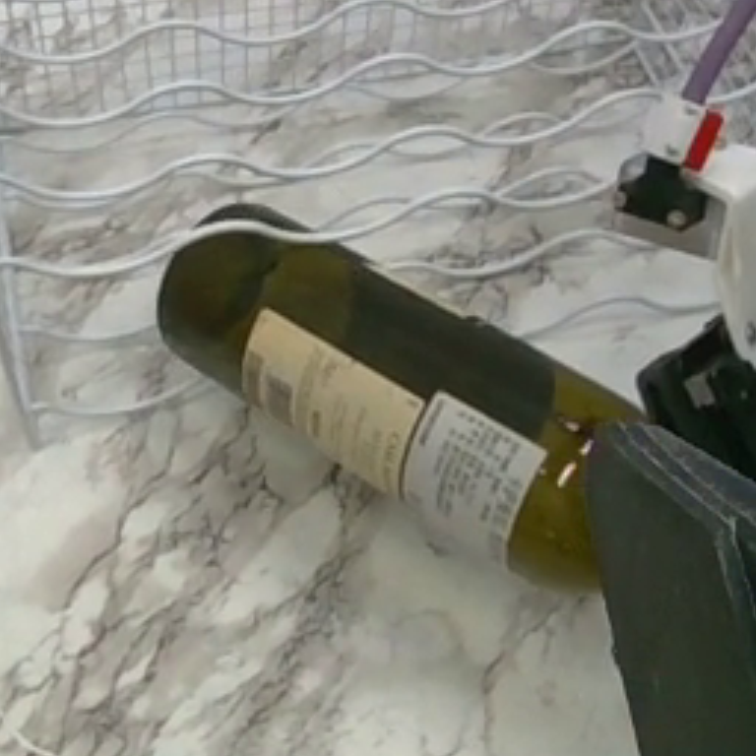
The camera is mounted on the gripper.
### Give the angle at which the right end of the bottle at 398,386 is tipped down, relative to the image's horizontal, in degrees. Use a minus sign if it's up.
30

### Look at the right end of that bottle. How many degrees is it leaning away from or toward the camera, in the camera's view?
Toward the camera by 25 degrees.

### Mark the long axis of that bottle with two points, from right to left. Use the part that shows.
632,522 and 173,255

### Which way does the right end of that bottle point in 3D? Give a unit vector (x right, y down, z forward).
x=0.79, y=0.46, z=-0.41

